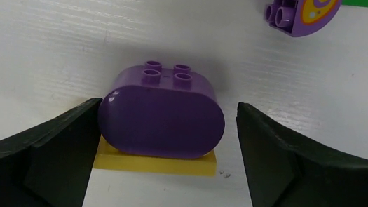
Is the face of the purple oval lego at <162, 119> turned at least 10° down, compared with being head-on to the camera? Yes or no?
yes
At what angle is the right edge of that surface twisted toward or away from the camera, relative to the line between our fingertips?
6° away
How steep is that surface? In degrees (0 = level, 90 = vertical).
6°
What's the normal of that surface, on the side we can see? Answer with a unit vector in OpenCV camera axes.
x=0.11, y=0.35, z=-0.93
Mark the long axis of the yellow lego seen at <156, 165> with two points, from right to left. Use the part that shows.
<216, 170> and <94, 159>
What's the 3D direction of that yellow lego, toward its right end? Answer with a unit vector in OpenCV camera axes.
x=0.96, y=0.13, z=0.25
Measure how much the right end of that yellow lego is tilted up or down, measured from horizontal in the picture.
5° down
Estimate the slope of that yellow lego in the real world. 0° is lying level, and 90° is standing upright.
8°
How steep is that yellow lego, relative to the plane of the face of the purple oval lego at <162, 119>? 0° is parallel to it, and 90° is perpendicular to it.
5°
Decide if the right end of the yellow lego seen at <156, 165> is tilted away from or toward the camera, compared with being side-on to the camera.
away
